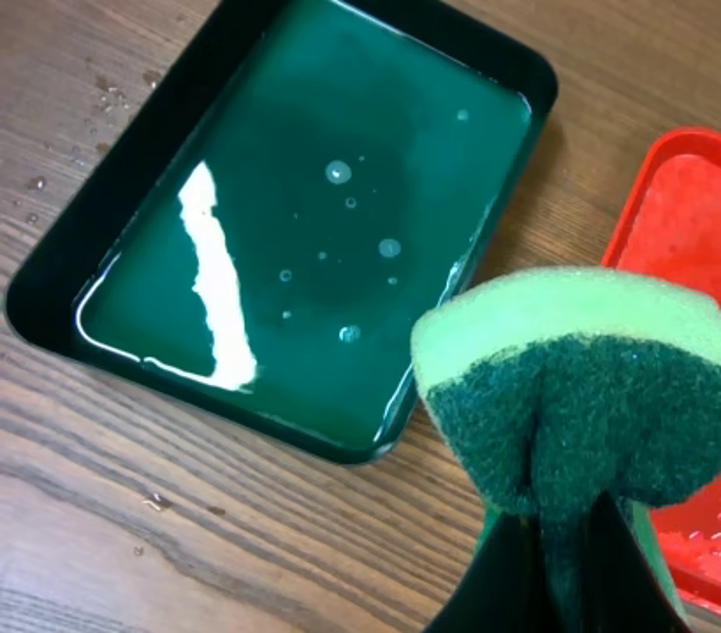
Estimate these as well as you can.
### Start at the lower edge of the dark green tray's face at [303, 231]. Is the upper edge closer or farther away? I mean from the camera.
Farther away

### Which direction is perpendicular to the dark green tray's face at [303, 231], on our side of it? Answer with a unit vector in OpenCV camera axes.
[-0.06, -0.22, -0.97]

